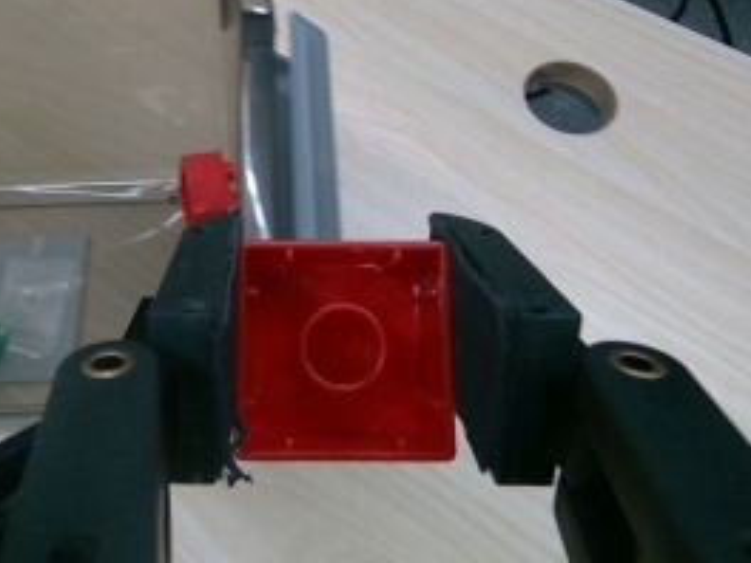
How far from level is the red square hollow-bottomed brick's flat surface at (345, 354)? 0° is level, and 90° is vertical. 15 degrees
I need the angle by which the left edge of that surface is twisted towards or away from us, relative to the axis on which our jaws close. 3 degrees away
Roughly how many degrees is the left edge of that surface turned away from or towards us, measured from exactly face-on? 3 degrees towards
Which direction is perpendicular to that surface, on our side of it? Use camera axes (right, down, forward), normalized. (0.10, -0.11, -0.99)
